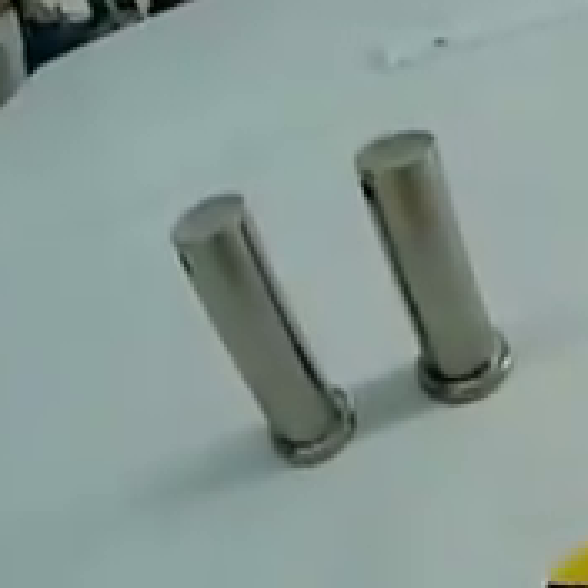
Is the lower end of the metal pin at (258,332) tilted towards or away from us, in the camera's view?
away from us
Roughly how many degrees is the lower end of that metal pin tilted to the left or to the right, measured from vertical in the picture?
28° to the right
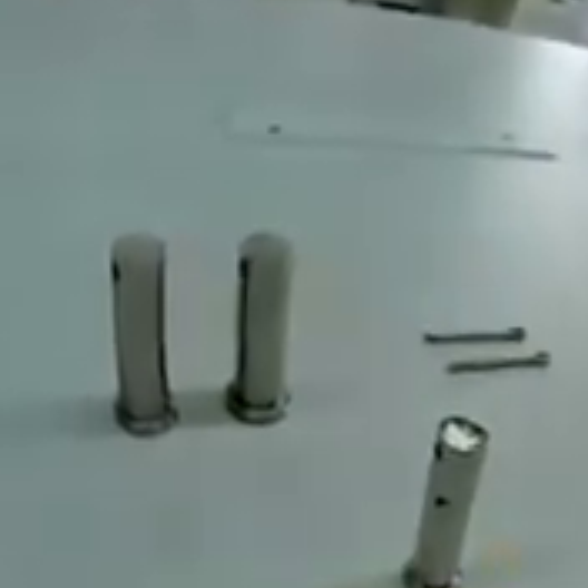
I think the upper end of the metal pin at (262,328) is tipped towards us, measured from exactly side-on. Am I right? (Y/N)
Y
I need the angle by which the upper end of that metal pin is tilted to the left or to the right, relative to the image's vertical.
3° to the right
